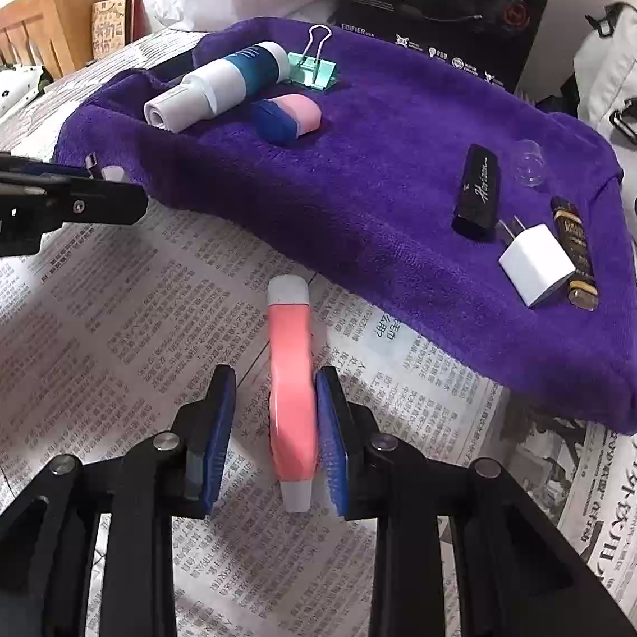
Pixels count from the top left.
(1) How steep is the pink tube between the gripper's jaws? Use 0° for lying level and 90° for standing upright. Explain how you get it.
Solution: Ends: lower (x=296, y=511); upper (x=287, y=275)
Axis, upper to lower (right, down, forward): (0.07, 0.93, -0.36)
Up: (0.11, -0.44, -0.89)
Result: 5°.
